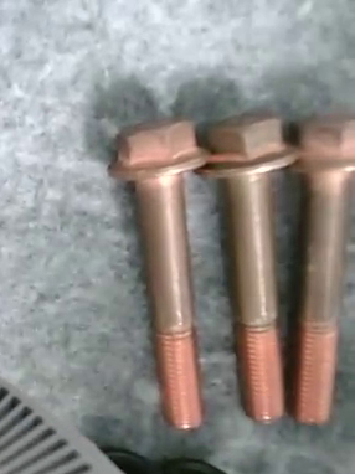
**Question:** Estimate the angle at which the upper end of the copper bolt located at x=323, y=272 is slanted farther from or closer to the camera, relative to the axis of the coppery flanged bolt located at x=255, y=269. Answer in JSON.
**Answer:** {"direction": "farther", "degrees": 3}

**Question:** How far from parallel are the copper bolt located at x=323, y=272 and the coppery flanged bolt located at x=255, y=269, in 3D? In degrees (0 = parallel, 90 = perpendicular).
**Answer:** 5 degrees.

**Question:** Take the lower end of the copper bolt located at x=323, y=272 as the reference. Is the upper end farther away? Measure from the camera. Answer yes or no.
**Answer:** No.

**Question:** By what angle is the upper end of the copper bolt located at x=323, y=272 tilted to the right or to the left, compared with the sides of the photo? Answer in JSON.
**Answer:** {"direction": "right", "degrees": 3}

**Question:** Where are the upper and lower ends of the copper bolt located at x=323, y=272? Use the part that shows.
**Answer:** x=331, y=116 and x=314, y=424

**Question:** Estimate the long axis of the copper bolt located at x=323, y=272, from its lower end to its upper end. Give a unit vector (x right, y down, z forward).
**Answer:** (-0.05, -0.95, -0.30)

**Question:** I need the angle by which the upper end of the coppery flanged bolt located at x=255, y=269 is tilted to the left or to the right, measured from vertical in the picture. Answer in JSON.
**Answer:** {"direction": "left", "degrees": 4}

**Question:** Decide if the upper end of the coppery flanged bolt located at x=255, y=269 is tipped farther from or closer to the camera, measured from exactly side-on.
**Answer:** Closer.

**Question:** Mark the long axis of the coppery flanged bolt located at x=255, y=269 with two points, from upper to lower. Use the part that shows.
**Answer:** x=244, y=115 and x=266, y=422

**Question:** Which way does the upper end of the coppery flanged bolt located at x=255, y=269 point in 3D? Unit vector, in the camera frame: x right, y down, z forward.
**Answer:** (-0.12, -0.93, -0.34)

